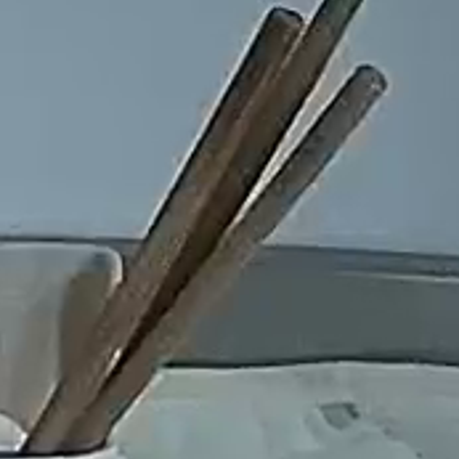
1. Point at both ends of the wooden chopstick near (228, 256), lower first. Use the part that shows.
(75, 442) and (378, 70)
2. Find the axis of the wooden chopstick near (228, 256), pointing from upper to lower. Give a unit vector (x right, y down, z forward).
[-0.54, 0.66, 0.53]
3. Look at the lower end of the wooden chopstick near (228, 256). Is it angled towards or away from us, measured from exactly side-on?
Away from us
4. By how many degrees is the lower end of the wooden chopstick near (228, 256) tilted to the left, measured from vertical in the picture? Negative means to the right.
39
